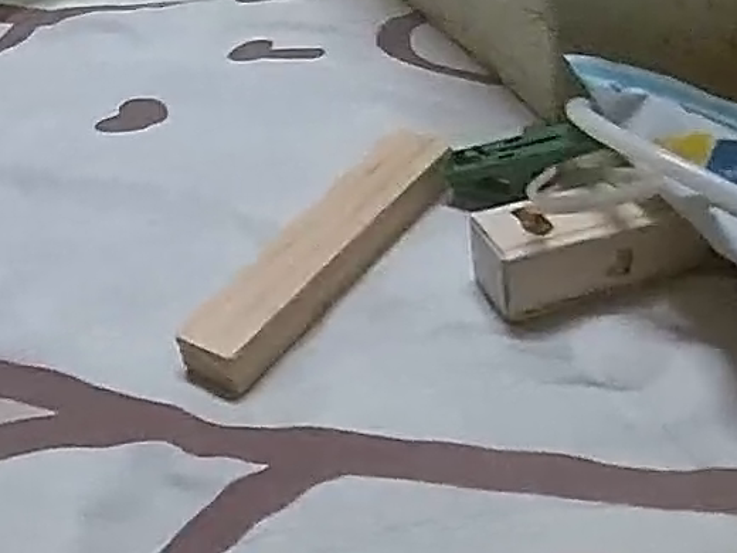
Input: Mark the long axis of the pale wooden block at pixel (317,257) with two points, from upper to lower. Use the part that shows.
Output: (440,137) and (196,381)
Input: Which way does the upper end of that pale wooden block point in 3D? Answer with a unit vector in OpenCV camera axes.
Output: [0.54, -0.59, 0.61]
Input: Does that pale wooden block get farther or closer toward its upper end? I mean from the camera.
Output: farther
